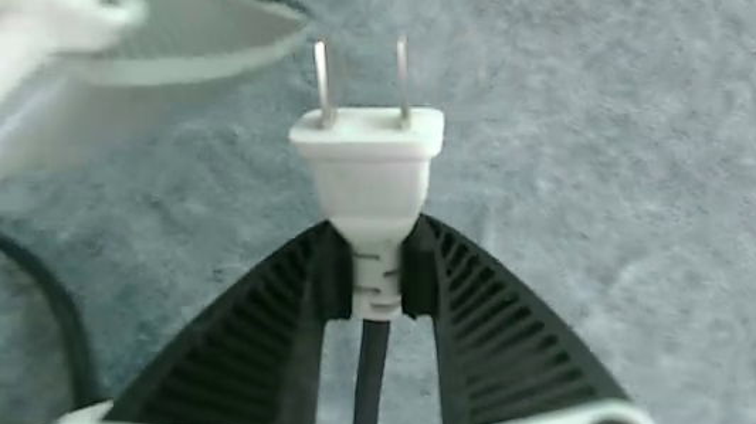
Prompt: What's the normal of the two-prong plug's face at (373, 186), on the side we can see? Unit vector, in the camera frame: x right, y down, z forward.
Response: x=-0.12, y=0.52, z=-0.85

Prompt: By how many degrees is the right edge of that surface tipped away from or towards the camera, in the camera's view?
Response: towards by 8°

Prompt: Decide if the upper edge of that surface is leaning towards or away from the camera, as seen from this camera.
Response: towards

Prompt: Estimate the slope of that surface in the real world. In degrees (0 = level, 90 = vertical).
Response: 49°

